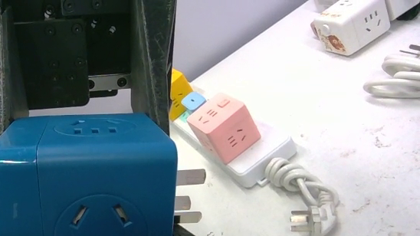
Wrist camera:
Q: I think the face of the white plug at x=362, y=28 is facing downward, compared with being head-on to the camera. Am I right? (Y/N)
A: Y
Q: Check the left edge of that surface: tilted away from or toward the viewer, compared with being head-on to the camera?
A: Toward
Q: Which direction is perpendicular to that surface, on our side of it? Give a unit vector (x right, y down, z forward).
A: [0.36, 0.38, -0.85]
